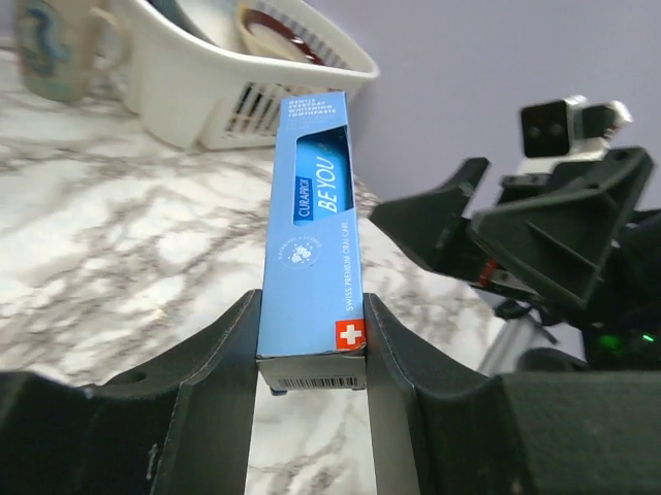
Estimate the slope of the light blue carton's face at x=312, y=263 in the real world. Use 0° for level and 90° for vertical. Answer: 37 degrees
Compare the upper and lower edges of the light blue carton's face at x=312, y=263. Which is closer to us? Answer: Lower
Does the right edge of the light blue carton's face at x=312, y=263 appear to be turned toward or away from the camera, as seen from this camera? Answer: Toward
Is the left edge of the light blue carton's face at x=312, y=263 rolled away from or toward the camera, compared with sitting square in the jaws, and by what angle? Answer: Away by 8 degrees
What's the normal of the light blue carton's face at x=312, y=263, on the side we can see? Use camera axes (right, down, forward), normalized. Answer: x=-0.15, y=-0.65, z=-0.75
